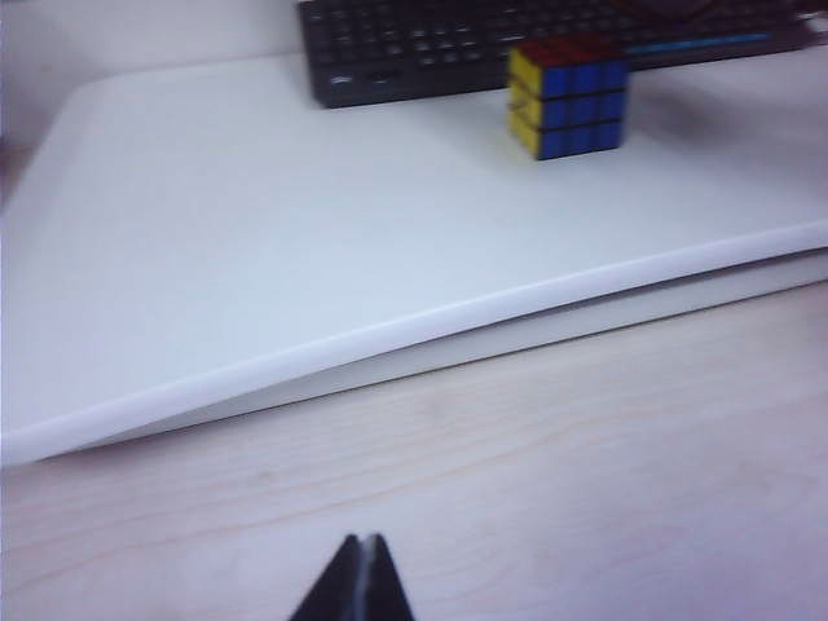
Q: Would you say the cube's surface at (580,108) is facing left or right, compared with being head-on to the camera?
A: right
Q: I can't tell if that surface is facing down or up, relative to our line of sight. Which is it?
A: down
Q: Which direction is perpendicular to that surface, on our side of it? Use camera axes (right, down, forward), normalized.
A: (0.19, 0.57, -0.80)
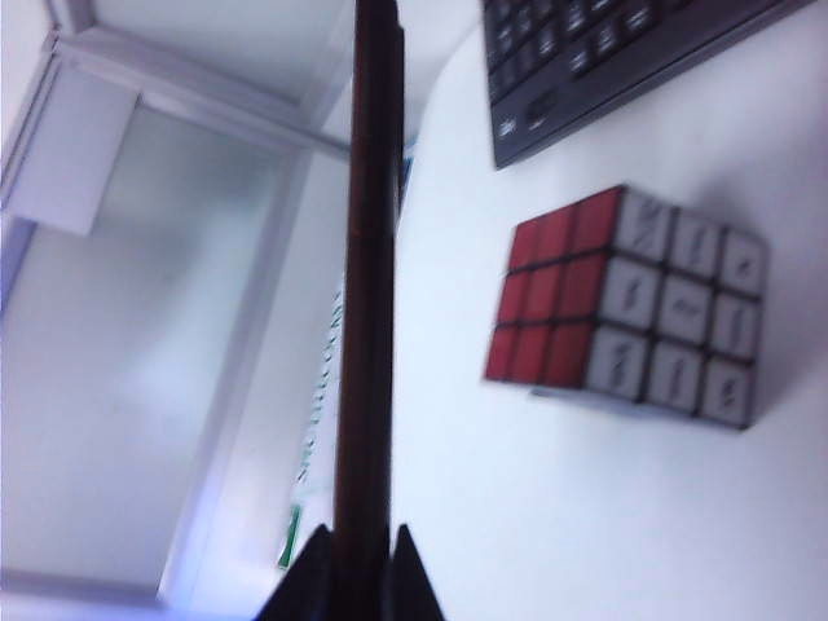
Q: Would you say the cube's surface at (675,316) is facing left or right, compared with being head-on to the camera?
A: right
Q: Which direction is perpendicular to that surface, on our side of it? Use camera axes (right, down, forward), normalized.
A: (0.36, -0.06, -0.93)
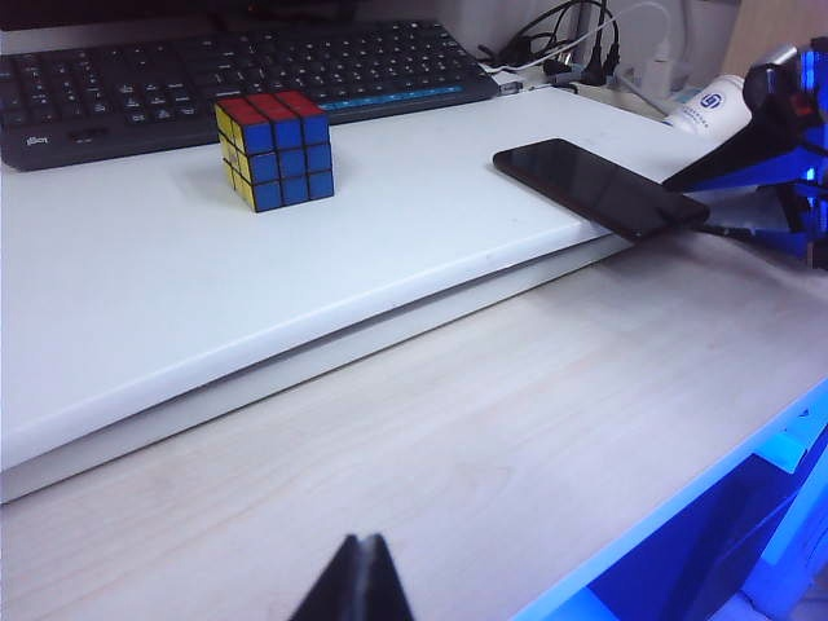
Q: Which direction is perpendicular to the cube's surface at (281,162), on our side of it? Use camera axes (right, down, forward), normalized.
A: (0.51, 0.46, -0.72)
